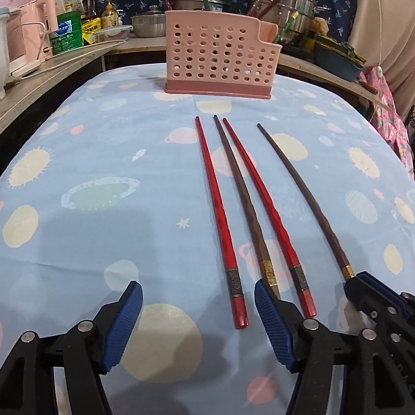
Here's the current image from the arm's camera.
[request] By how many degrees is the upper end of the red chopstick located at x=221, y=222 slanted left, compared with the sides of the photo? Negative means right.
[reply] 12
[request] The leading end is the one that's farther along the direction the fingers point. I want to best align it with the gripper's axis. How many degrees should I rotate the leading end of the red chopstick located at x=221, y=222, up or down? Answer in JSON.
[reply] {"turn": "down", "degrees": 42}
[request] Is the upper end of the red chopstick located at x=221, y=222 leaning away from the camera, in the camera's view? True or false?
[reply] True.
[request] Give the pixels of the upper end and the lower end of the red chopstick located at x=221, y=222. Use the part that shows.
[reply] x=196, y=116 and x=242, y=328
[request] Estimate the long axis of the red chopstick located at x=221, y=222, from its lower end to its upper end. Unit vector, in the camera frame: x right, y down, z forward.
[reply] (-0.15, -0.79, 0.60)
